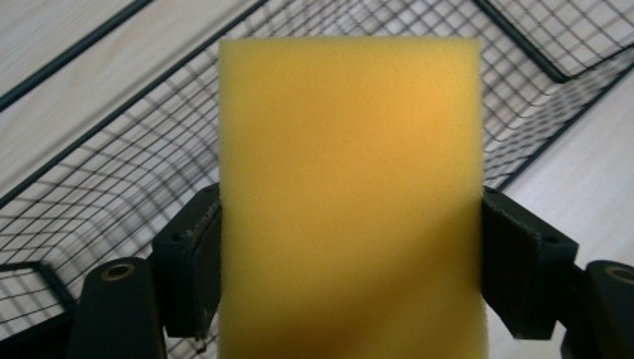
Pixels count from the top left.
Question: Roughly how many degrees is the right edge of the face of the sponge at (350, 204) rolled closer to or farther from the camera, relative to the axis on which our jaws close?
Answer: 1 degree farther from the camera

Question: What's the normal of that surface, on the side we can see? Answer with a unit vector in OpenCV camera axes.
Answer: x=0.02, y=0.01, z=-1.00

